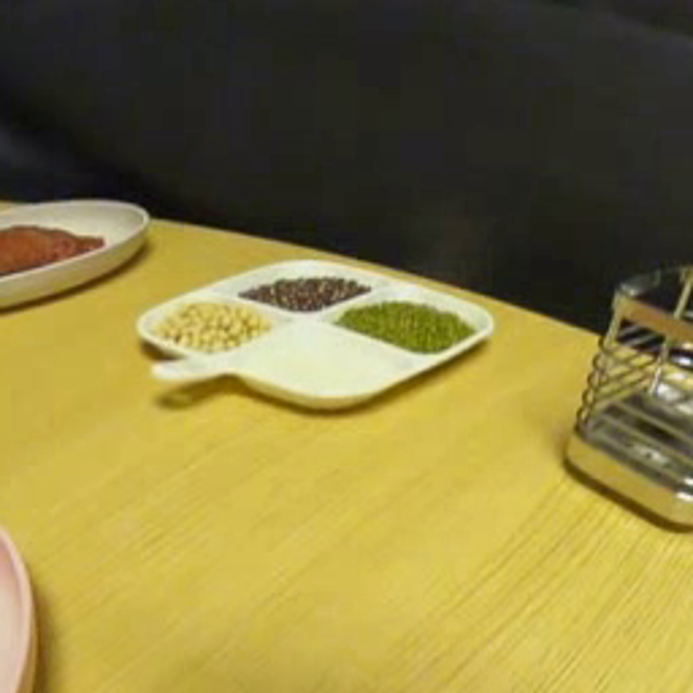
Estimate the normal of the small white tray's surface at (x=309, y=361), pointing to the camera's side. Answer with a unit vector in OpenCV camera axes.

x=0.07, y=-0.90, z=-0.43

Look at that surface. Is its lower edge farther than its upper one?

No.

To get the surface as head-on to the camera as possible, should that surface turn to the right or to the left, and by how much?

Turn it left by 6°.

